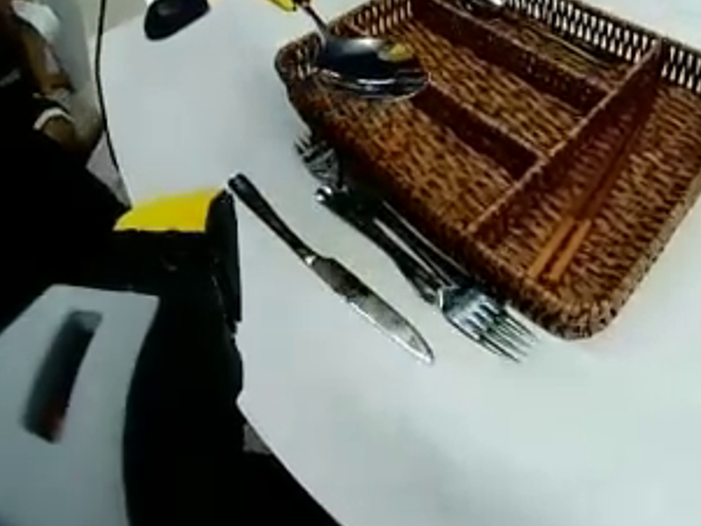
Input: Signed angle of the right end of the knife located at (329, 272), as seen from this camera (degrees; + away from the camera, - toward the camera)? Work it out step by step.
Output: Ends: right (438, 354); left (231, 178)
Axis, left to right (right, down, forward): x=0.69, y=0.57, z=-0.44
Result: -29
